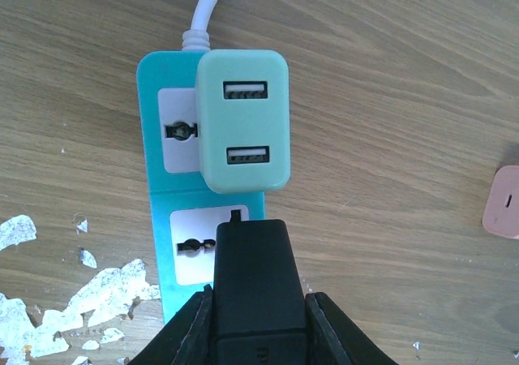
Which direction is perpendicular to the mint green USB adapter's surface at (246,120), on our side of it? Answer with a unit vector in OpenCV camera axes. (0.18, 0.12, -0.98)
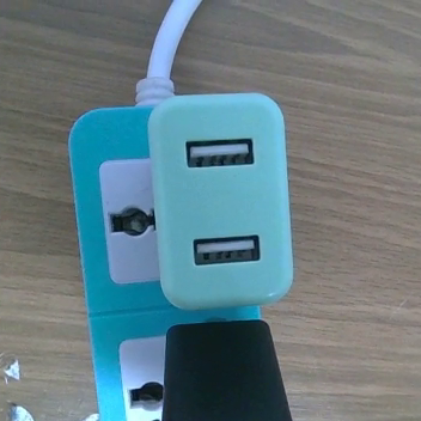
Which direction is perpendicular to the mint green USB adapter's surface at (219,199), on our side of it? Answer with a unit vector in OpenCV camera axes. (0.06, -0.08, -1.00)
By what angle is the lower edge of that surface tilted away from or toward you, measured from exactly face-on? toward by 6°
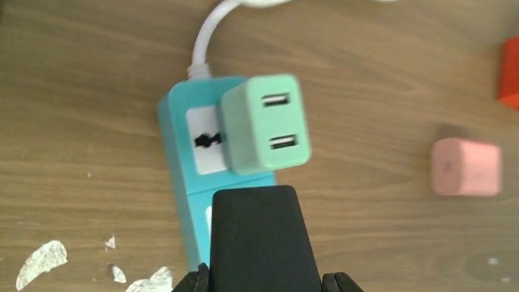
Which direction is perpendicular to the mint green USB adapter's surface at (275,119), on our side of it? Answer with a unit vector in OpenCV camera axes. (0.37, -0.11, -0.92)
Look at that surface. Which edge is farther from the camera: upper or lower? upper
